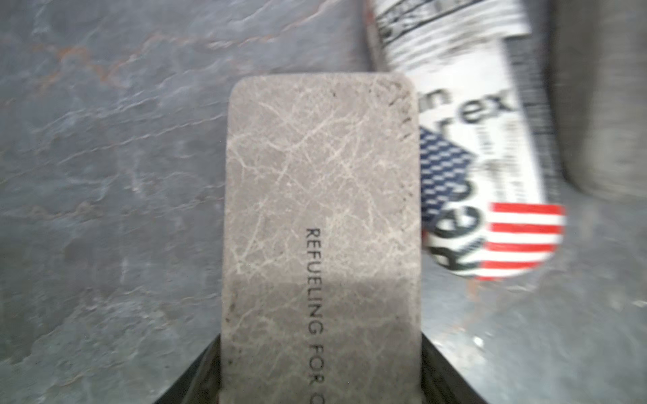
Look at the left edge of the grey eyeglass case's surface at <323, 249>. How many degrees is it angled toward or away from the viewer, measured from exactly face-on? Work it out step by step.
Normal (right, down, forward): (-0.04, -0.09, -0.99)
Result: Away from the viewer by 2 degrees.
